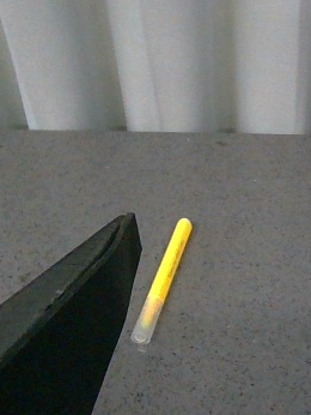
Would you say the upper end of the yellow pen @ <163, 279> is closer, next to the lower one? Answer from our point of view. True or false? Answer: false
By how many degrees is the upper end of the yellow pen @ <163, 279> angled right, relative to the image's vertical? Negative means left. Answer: 22
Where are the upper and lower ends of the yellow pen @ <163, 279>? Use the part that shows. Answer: <187, 219> and <137, 344>
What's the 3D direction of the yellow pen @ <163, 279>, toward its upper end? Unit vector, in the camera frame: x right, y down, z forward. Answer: (0.32, -0.69, 0.65)
